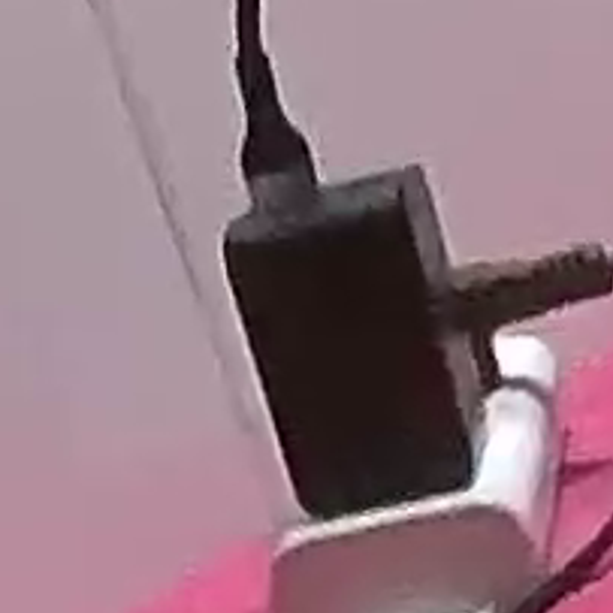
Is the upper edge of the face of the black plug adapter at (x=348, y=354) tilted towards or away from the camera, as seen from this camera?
towards the camera

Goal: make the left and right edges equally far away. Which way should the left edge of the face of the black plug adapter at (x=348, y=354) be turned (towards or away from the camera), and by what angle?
turn it towards the camera by 3°

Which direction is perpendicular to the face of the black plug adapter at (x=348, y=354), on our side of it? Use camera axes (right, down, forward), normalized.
x=-0.06, y=0.24, z=-0.97

